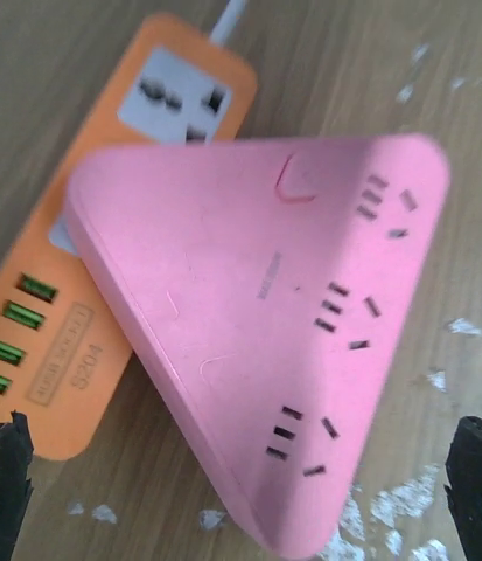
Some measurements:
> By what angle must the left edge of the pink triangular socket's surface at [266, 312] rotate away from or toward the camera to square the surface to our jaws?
turn it away from the camera by 21 deg
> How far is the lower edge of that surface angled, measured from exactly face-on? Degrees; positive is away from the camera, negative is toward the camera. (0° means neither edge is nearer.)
-3
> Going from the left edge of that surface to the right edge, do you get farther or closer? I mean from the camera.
farther
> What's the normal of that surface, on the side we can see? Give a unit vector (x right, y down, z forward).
(0.36, -0.11, -0.93)
